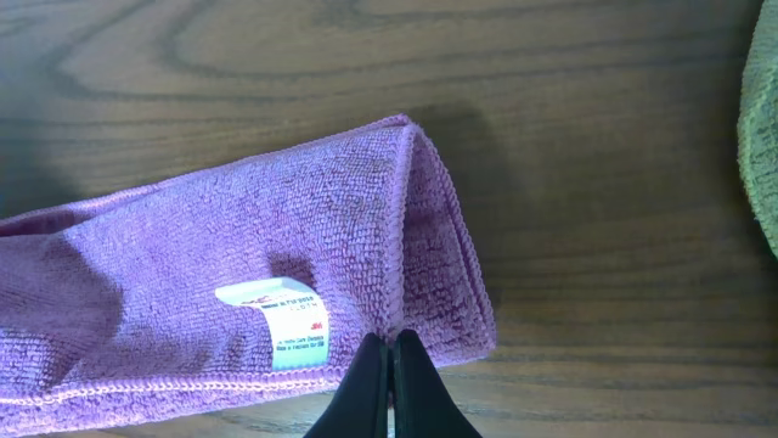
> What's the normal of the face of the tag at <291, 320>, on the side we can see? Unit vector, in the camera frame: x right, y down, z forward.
x=-0.38, y=0.10, z=-0.92
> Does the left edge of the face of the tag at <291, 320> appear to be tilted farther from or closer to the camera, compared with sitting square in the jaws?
Farther.
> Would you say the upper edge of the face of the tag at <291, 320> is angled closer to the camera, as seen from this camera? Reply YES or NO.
YES
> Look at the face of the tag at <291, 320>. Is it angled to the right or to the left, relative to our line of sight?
Left.
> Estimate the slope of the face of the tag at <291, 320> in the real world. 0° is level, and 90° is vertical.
18 degrees.
